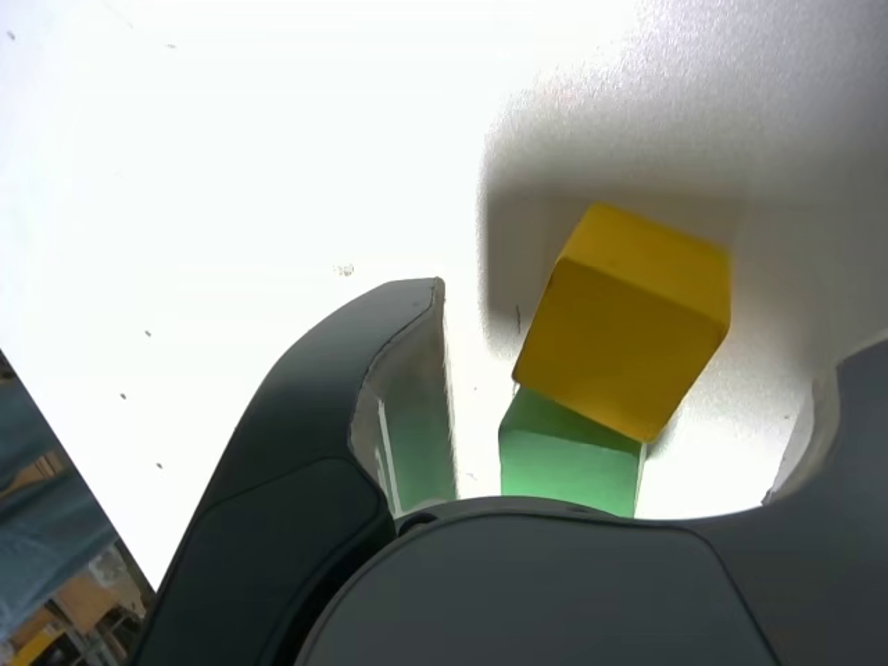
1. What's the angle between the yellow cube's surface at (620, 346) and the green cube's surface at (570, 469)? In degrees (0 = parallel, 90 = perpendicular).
3 degrees
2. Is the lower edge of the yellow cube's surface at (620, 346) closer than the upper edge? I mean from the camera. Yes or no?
No
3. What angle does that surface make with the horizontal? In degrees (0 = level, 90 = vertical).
2 degrees
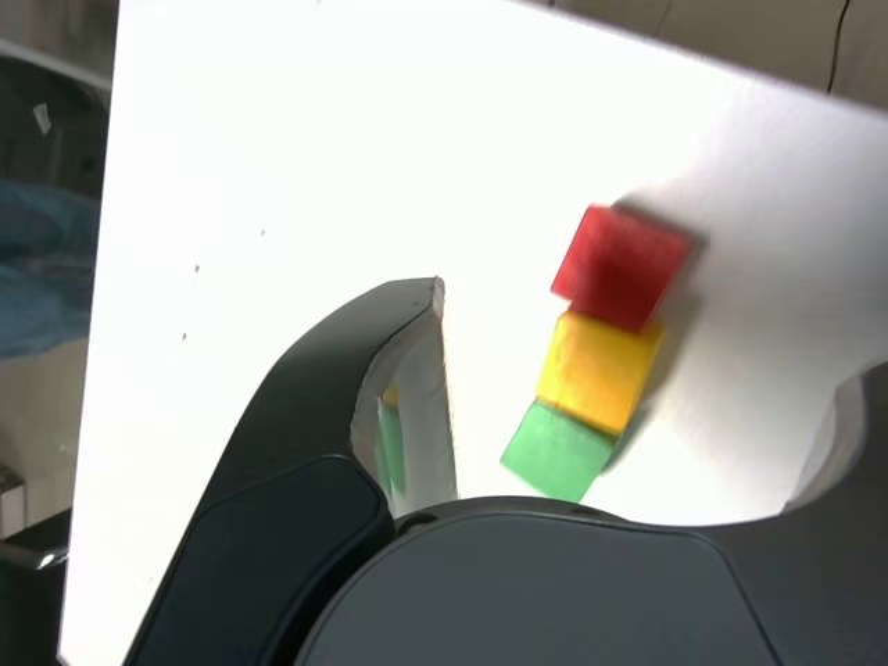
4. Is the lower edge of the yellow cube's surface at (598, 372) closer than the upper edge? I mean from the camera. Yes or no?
No
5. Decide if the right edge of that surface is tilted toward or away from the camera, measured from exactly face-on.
Toward
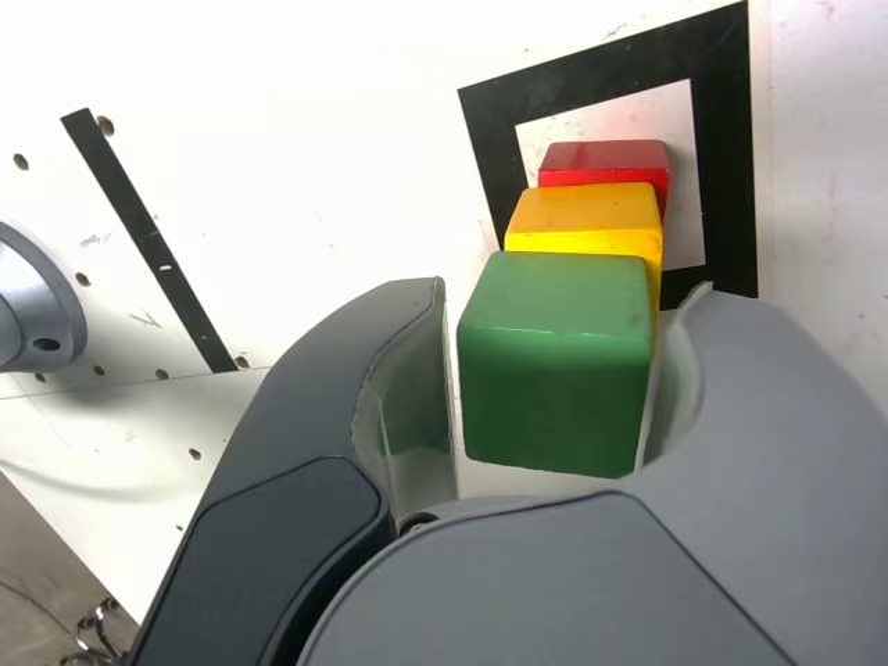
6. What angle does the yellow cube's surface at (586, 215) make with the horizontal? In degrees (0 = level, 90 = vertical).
88 degrees
